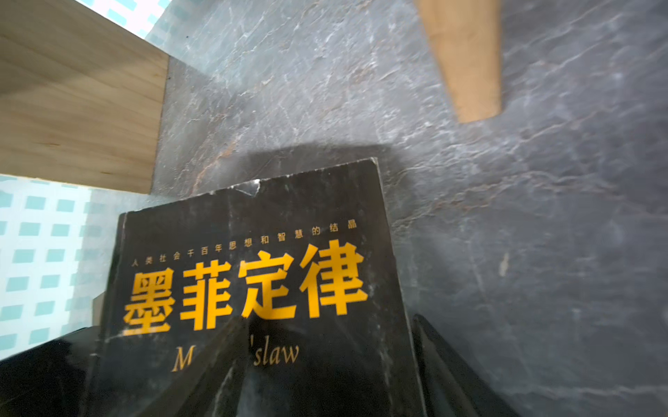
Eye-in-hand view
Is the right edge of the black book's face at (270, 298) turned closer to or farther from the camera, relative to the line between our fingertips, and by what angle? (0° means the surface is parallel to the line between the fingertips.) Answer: Closer by 14°
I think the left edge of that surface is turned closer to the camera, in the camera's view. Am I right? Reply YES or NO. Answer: NO
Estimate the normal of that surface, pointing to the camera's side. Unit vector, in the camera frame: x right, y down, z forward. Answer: (-0.21, -0.28, -0.94)
